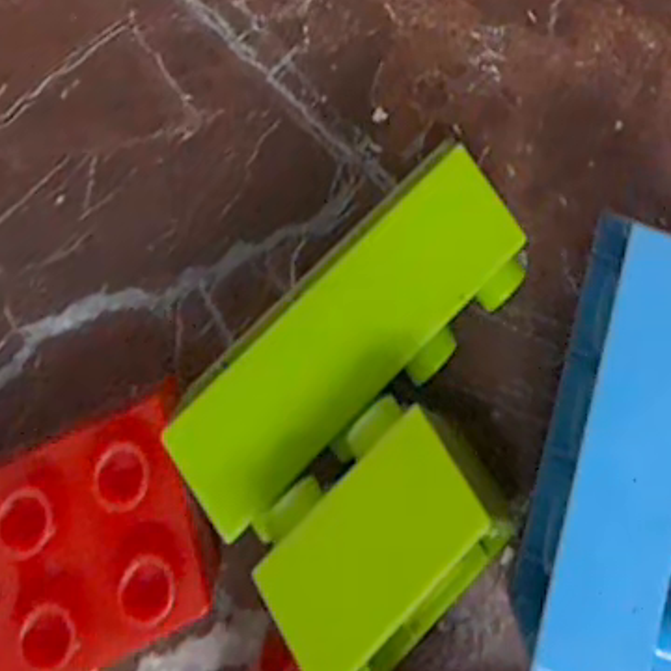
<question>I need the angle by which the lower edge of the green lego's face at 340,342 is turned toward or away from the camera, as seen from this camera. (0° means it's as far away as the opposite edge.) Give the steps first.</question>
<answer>Normal (right, down, forward): x=-0.02, y=0.12, z=-0.99
Result: Away by 7 degrees</answer>
